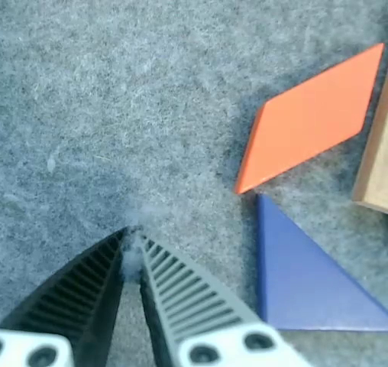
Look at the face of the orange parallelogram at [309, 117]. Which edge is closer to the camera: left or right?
The left edge.

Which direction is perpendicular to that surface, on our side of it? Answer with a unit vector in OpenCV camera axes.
(0.12, -0.05, -0.99)

